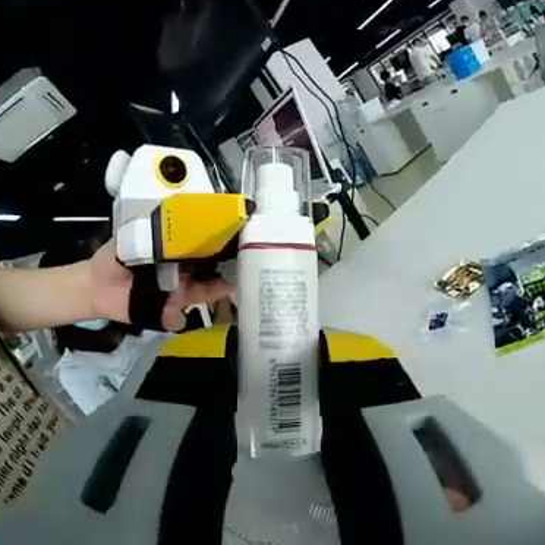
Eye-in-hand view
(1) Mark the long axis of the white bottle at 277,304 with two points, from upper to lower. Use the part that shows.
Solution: 278,148 and 276,457
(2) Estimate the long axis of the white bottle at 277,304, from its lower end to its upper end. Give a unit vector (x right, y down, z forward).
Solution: x=0.01, y=-1.00, z=0.08
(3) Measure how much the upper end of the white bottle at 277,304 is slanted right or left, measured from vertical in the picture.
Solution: 0 deg
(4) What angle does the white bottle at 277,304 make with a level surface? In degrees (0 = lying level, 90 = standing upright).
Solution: 49 deg
